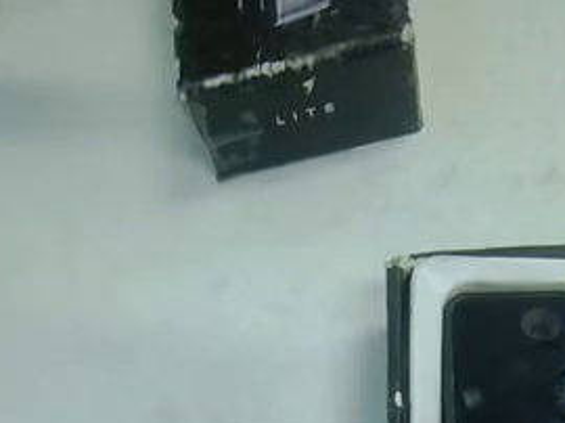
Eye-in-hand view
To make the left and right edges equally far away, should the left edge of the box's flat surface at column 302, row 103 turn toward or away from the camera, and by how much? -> turn it 6° away from the camera
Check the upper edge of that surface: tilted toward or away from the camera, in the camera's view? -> toward the camera
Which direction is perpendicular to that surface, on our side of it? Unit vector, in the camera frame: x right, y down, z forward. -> [0.07, 0.73, -0.69]
